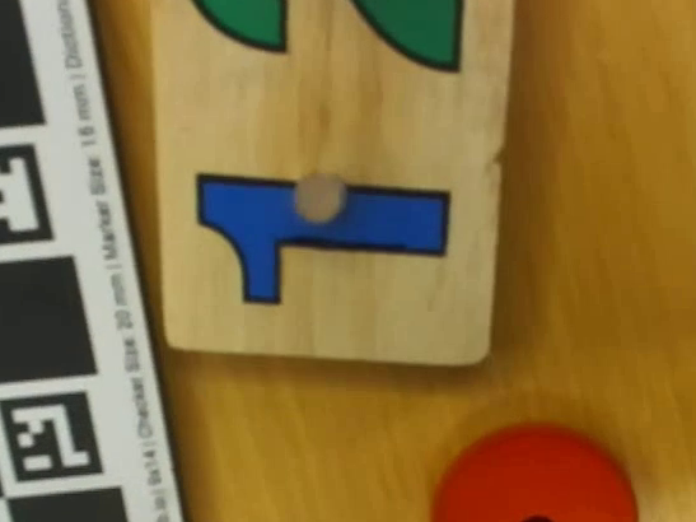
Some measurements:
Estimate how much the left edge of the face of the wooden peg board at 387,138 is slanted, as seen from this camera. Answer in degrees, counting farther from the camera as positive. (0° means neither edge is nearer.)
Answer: 3
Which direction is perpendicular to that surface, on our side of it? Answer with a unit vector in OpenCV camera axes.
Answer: (-0.10, 0.09, -0.99)
